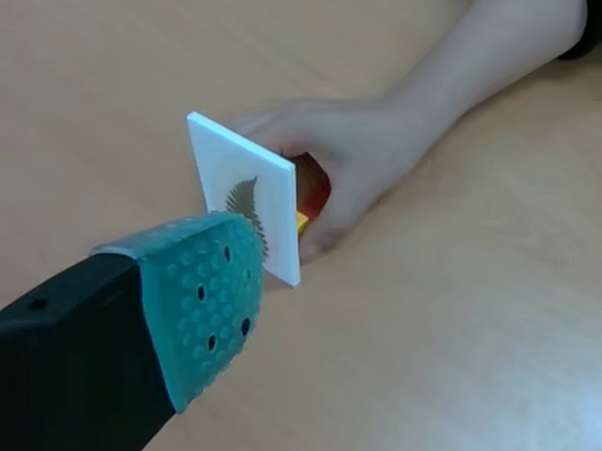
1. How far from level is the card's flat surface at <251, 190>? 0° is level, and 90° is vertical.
85°
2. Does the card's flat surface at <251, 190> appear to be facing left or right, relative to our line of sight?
Left
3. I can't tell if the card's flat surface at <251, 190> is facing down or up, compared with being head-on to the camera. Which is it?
Down
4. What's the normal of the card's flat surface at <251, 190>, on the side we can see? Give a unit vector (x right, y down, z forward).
x=-0.58, y=0.64, z=-0.50
